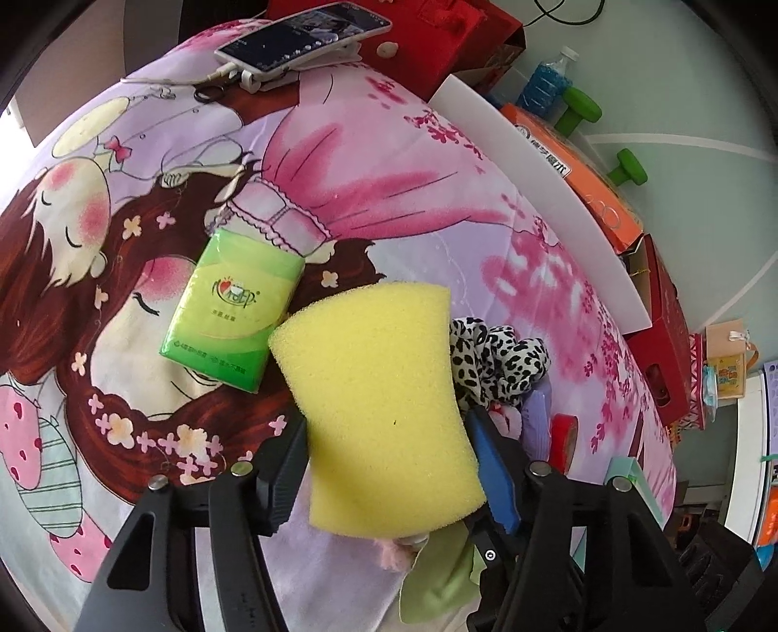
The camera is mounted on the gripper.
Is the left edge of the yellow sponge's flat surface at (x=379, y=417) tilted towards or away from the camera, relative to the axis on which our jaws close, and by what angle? 11° away from the camera
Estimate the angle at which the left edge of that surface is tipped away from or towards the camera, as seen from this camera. 11° away from the camera
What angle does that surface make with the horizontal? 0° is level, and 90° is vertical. 35°
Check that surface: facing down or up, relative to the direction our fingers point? Up
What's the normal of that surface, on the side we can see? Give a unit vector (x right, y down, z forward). x=-0.17, y=-0.22, z=-0.96
